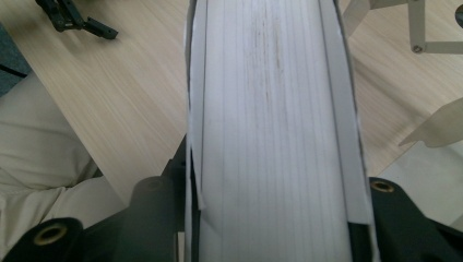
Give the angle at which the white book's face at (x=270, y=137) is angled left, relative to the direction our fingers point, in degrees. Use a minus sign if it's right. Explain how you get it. Normal (right, down, forward): x=-0.04, y=-0.23, z=-0.97
Fingers: x=-0.01, y=-0.31, z=0.95
Result: 3
